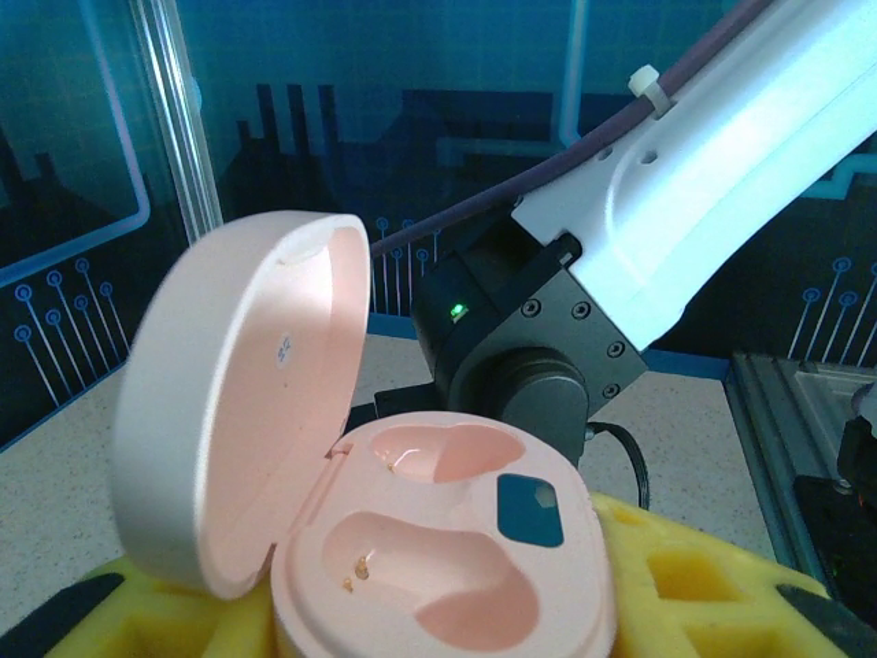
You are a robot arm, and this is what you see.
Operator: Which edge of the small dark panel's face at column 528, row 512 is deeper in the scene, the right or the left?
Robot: The right edge.
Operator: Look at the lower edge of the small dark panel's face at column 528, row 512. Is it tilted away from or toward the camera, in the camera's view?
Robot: Toward the camera.
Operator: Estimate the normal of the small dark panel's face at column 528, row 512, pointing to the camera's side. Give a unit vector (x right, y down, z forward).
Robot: (0.15, -0.94, -0.30)
